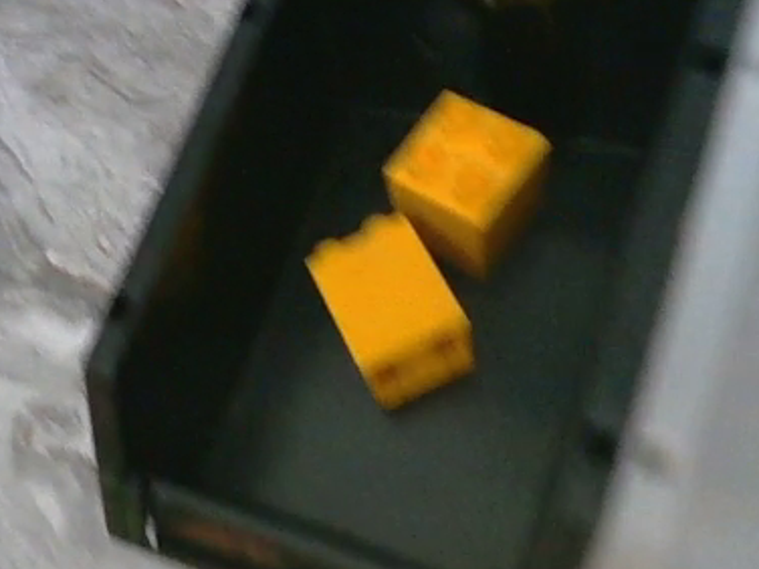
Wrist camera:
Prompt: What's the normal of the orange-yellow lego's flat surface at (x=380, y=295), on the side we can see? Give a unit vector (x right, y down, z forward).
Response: x=-0.16, y=-0.41, z=-0.90

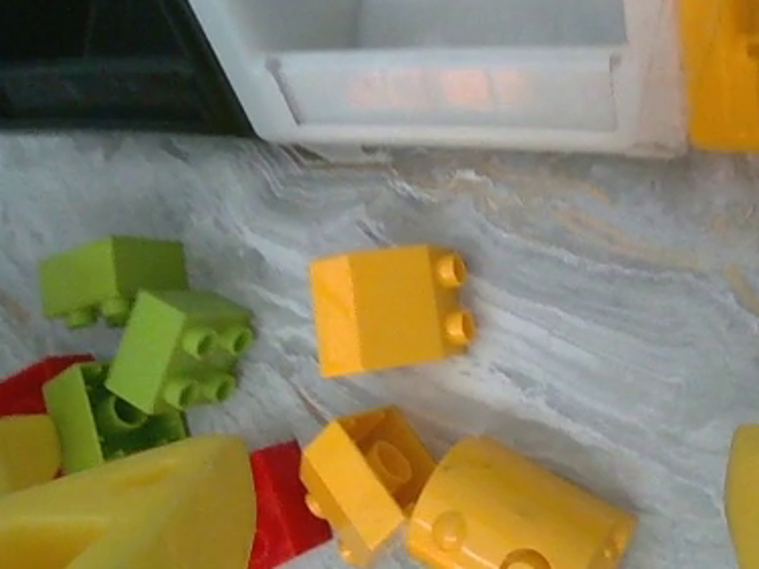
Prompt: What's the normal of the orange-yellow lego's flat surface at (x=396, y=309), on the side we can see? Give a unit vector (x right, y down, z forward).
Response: x=0.27, y=-0.11, z=-0.96

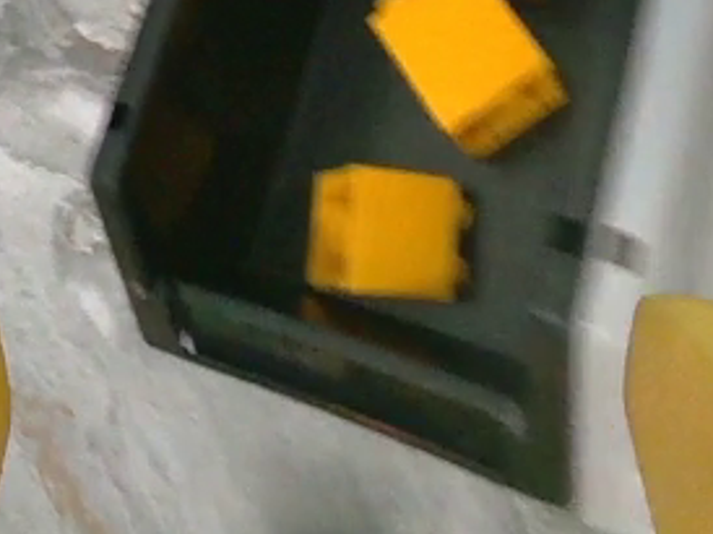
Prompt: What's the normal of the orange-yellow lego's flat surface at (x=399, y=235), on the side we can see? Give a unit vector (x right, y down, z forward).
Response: x=0.32, y=-0.01, z=-0.95

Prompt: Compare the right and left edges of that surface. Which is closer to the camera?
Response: the left edge

